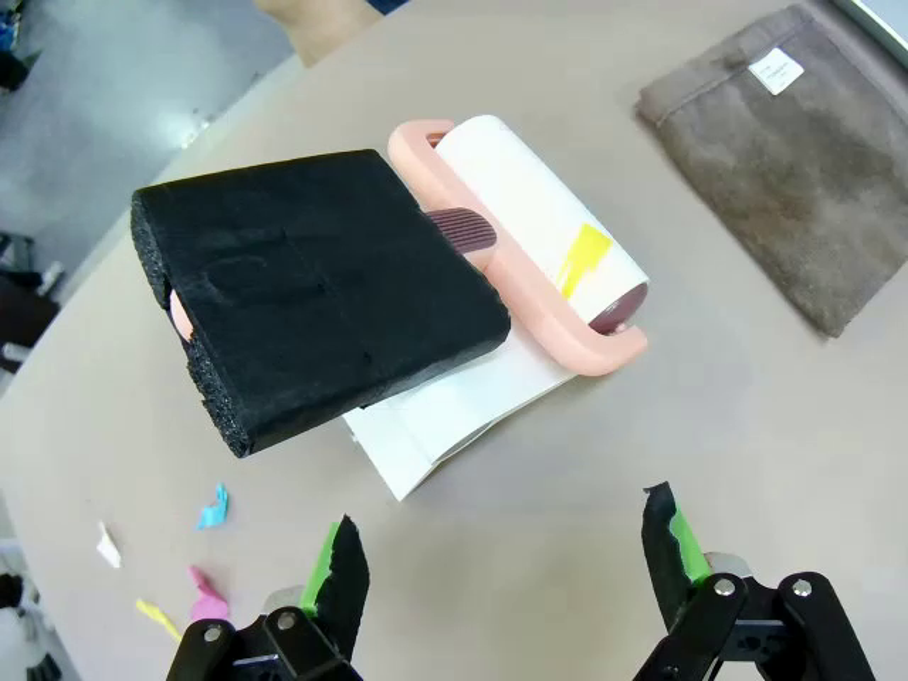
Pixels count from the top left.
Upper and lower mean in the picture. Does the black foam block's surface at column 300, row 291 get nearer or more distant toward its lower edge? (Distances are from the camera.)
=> Nearer.
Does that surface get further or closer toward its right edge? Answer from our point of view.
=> Further.
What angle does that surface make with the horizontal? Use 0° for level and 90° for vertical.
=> 43°.
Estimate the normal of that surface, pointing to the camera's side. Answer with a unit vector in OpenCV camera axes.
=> x=0.42, y=-0.52, z=-0.74
